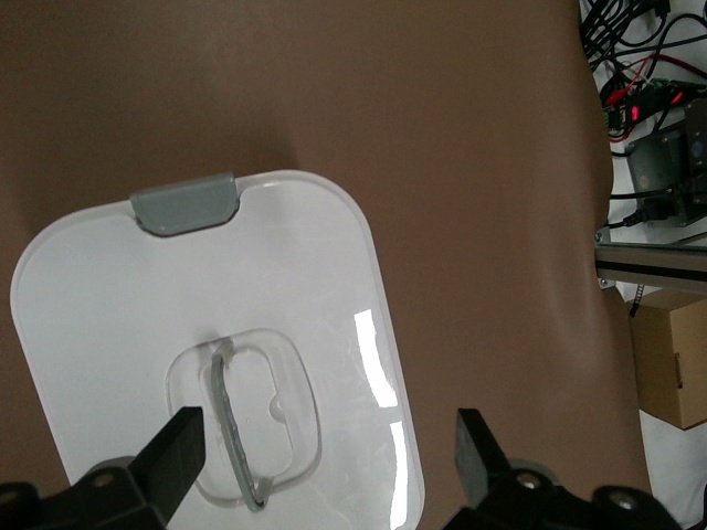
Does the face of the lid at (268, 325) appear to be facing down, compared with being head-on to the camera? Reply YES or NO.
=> YES
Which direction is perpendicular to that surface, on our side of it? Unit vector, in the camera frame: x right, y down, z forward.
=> (0.27, 0.10, -0.96)
